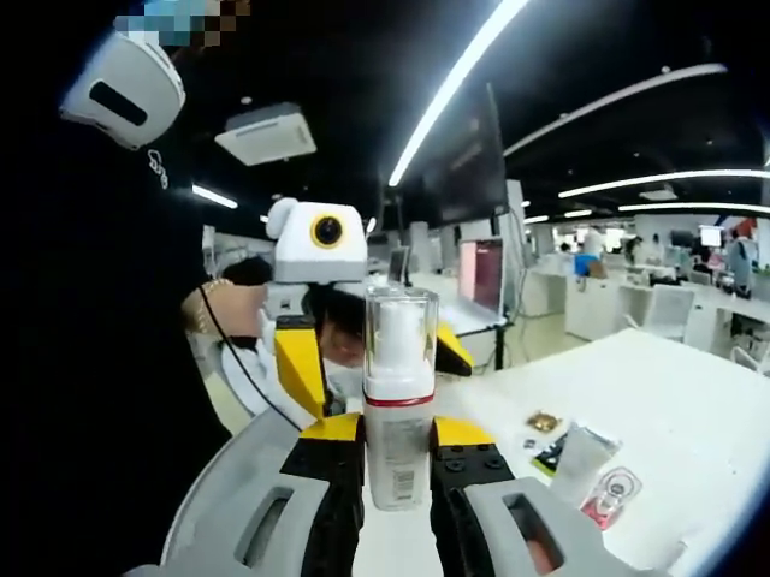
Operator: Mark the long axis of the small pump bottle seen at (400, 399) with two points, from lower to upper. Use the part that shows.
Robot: (398, 510) and (401, 286)
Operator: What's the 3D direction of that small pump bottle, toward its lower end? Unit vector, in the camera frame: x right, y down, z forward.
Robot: x=-0.01, y=1.00, z=0.00
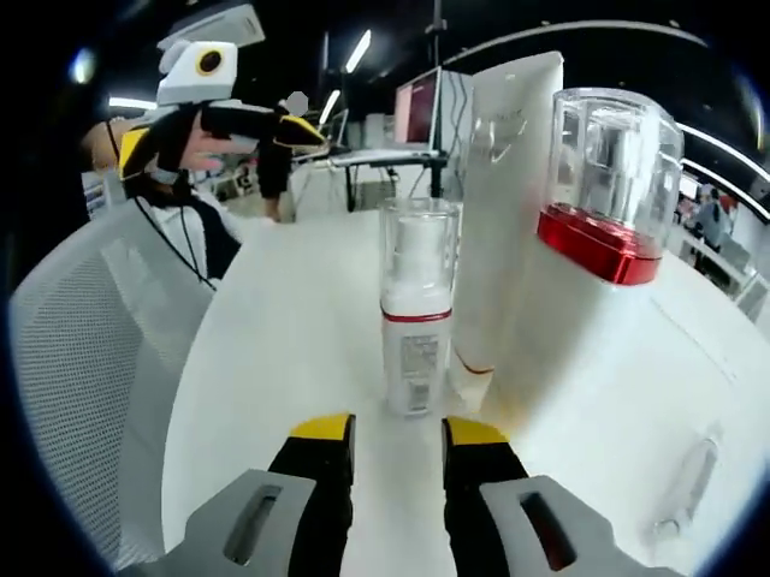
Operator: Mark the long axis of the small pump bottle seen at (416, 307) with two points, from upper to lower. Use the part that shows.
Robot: (421, 197) and (409, 415)
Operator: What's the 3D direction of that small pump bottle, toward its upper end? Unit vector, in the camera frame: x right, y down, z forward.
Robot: x=-0.01, y=-0.90, z=-0.43
